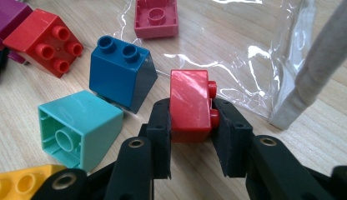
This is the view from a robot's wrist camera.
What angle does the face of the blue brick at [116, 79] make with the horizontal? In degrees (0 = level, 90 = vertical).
46 degrees.
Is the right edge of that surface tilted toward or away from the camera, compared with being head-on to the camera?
Toward.
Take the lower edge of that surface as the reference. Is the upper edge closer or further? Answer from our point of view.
Closer.
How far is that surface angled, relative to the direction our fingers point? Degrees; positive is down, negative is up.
5
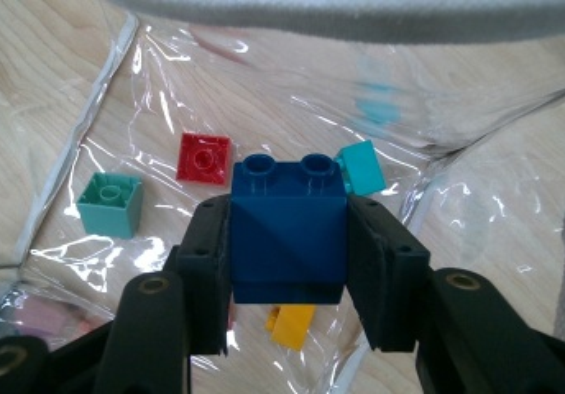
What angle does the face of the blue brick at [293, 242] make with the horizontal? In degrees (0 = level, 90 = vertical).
8 degrees.
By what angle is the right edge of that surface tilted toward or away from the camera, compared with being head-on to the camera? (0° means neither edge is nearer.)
Away by 4 degrees.
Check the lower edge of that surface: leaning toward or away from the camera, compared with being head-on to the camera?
Away.
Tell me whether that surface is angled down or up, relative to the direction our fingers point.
Up.
